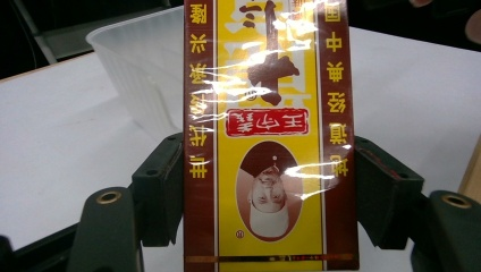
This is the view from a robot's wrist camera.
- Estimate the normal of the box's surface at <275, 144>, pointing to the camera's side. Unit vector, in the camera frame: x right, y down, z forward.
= (0.00, -0.04, -1.00)
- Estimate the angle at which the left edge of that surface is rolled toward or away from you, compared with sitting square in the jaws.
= 0 degrees.
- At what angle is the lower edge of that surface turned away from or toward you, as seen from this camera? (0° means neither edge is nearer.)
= 0 degrees.
